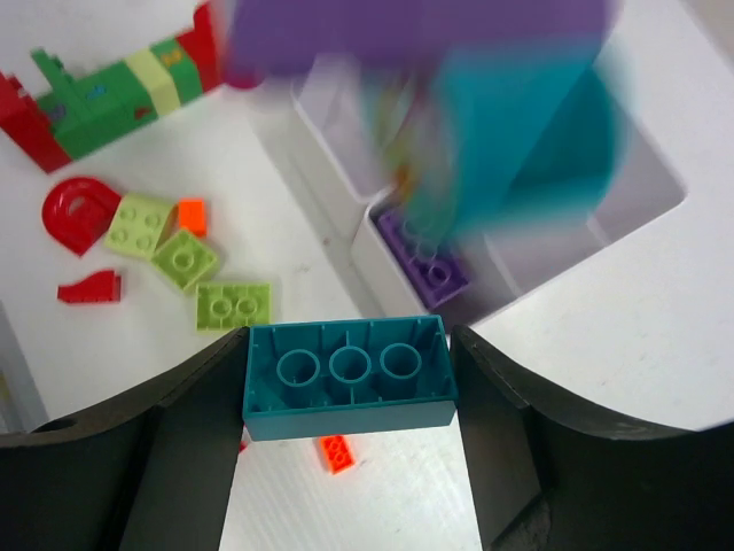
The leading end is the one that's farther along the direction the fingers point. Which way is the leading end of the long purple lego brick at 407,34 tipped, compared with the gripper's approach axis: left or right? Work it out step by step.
Ends: right 609,21; left 220,47
Axis, left to right (right, down, forward): (0.96, -0.18, 0.22)
Fingers: (0.00, -0.76, 0.65)
Result: Right.
